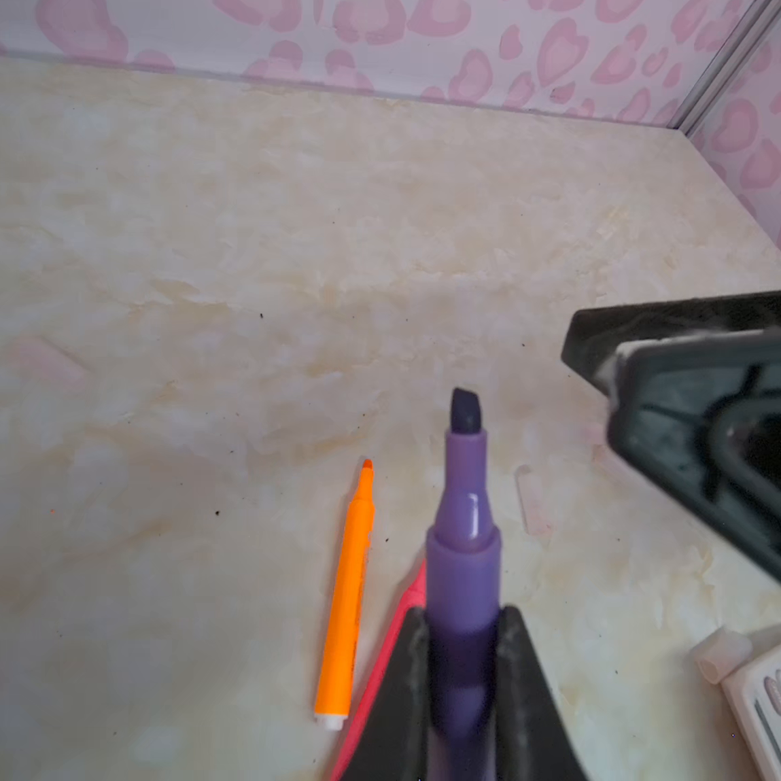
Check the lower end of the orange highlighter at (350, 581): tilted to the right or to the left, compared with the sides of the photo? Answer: Left
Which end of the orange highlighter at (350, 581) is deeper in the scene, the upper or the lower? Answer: Upper
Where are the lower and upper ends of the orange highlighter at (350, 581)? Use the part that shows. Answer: (328, 730) and (367, 459)
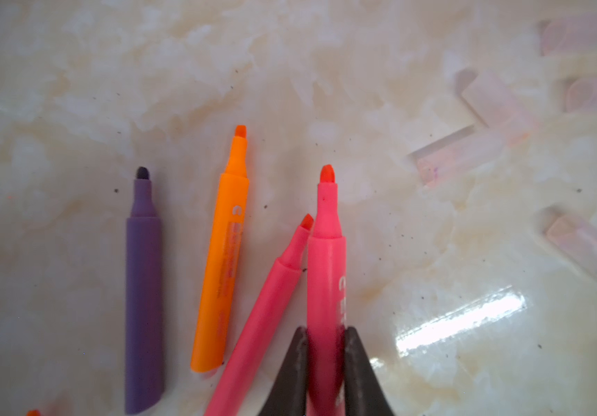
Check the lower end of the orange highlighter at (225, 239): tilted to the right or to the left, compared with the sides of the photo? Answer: Left
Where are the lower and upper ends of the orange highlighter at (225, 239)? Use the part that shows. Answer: (205, 372) and (242, 125)
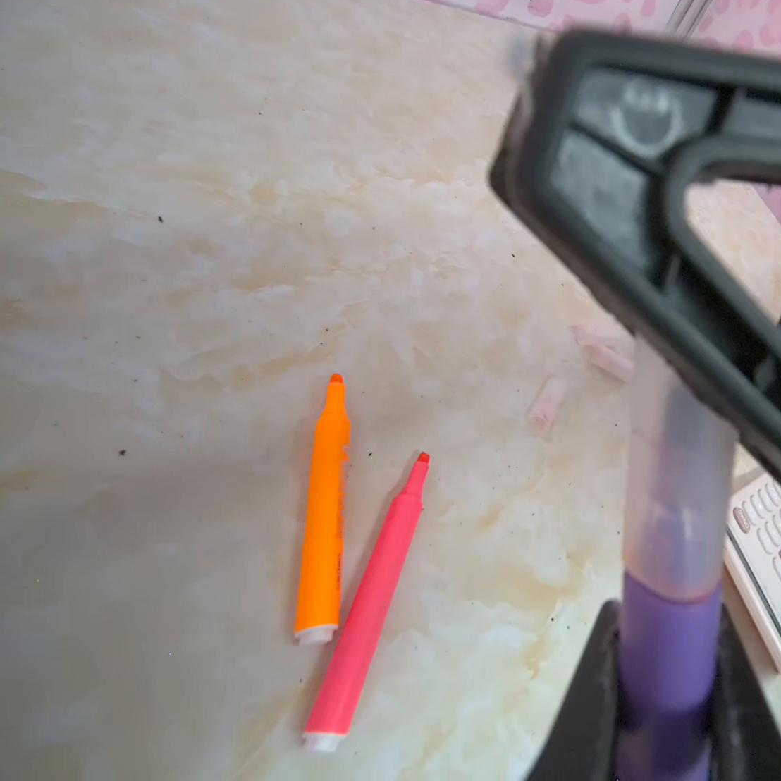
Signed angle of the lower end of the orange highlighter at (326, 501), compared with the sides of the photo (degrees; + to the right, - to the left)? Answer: -4
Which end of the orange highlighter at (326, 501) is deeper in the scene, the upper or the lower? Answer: Upper
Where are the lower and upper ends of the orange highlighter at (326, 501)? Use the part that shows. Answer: (315, 644) and (336, 373)
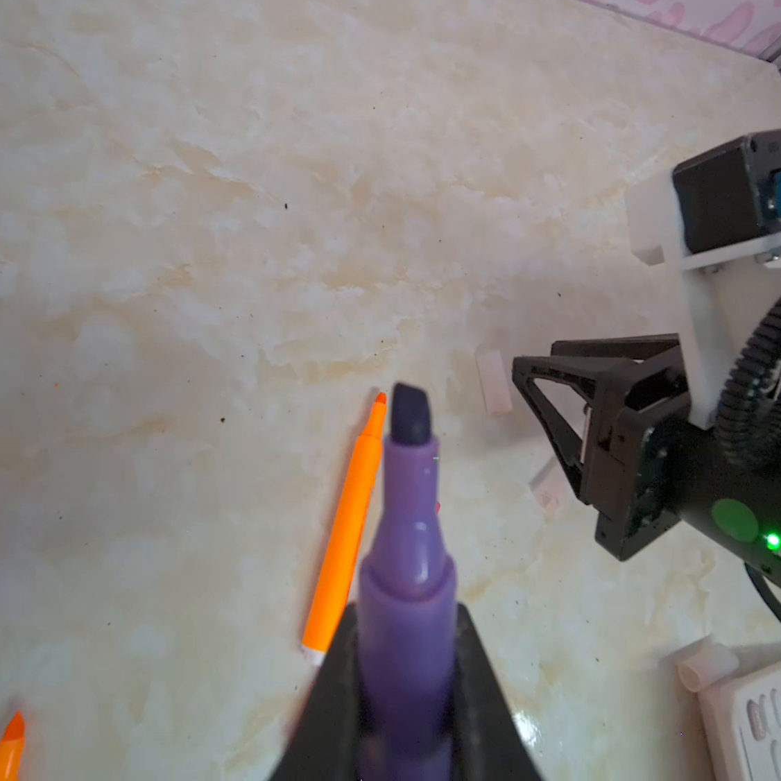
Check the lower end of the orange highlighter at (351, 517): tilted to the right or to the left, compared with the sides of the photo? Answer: Left
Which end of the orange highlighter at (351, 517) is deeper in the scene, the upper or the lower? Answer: Upper
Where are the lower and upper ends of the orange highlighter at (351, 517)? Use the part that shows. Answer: (312, 662) and (383, 393)
